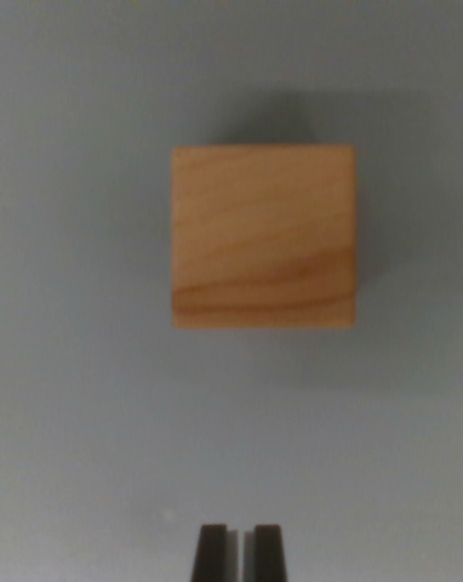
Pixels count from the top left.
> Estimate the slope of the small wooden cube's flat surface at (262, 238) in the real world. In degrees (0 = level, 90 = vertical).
1°
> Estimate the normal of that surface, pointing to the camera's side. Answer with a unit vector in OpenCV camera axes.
x=-0.01, y=0.06, z=-1.00
